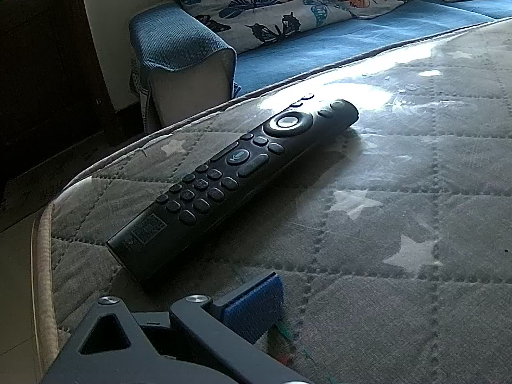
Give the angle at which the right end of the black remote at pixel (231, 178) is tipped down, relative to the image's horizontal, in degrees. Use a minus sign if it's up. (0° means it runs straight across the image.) -38
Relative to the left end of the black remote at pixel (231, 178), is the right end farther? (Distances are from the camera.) yes
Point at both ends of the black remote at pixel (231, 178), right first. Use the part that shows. (348, 94) and (123, 268)
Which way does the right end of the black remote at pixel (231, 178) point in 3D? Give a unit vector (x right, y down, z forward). x=0.71, y=-0.56, z=0.42
